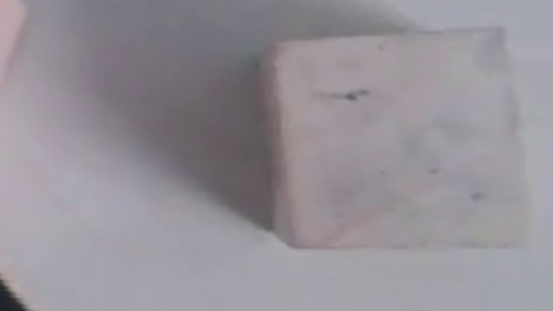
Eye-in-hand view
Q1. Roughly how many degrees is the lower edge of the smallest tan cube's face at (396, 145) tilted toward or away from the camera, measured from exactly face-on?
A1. Away by 1 degree.

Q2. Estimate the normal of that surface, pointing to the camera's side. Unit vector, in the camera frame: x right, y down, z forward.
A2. x=0.07, y=0.03, z=-1.00

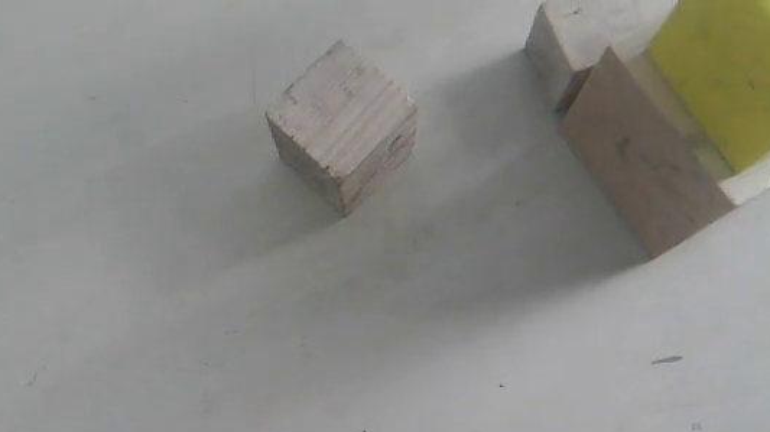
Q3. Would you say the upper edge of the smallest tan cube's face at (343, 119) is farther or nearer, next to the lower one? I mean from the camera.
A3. Farther.

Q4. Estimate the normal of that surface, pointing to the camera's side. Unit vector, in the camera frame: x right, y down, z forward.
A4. x=0.01, y=-0.31, z=-0.95

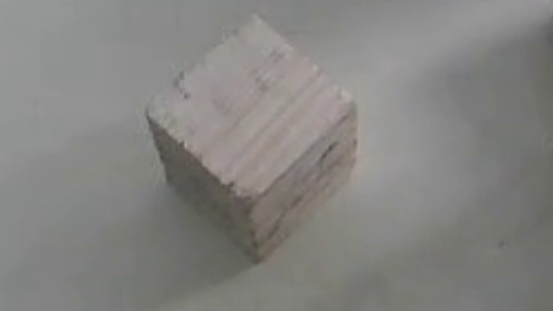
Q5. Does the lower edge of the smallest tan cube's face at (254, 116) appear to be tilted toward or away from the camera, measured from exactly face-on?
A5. Toward.

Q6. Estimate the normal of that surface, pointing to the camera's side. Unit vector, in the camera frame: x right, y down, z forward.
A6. x=-0.05, y=-0.46, z=-0.89

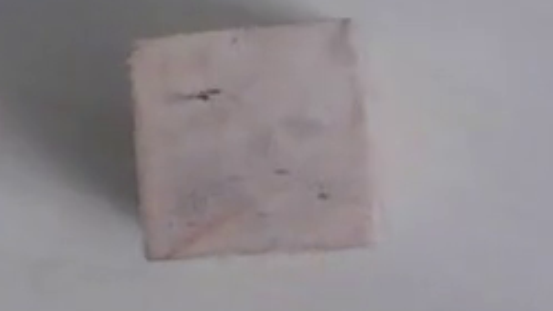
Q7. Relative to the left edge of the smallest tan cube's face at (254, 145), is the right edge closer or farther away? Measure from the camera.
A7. Closer.

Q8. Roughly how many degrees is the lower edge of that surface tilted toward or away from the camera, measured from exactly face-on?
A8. Toward by 2 degrees.

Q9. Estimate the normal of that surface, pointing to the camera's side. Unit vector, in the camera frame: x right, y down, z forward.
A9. x=-0.16, y=-0.03, z=-0.99

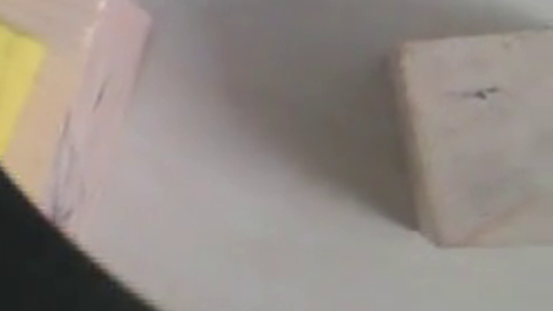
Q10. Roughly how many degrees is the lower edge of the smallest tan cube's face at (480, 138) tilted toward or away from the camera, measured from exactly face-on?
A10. 0 degrees.

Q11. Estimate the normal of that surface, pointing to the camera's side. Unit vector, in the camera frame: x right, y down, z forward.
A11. x=-0.07, y=0.02, z=-1.00

